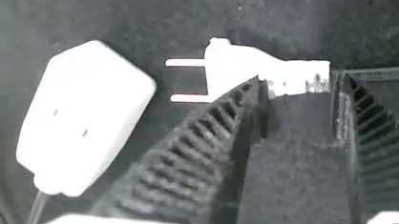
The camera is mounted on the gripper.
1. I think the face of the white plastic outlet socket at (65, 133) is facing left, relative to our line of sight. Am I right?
Yes
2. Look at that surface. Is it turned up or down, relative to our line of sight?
Down
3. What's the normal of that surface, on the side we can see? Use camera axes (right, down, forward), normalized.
x=-0.39, y=0.39, z=-0.83
